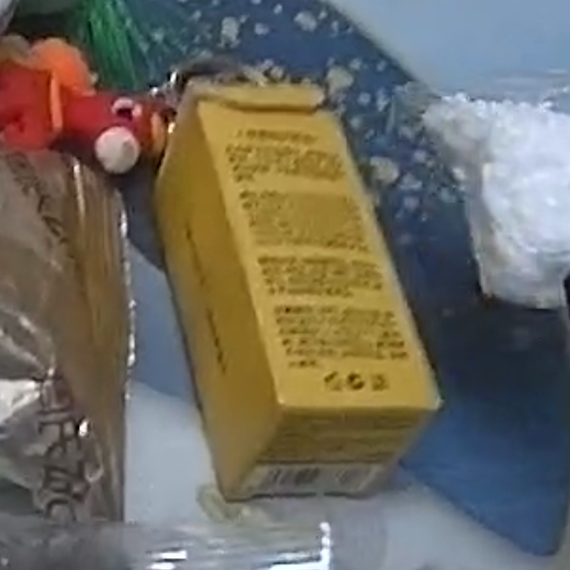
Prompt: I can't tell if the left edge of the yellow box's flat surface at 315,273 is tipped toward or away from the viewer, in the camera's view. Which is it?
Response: Toward.

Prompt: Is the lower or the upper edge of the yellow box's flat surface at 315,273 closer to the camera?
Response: Lower.

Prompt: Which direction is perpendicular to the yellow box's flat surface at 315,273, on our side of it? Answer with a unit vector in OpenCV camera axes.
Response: [0.38, -0.60, -0.71]

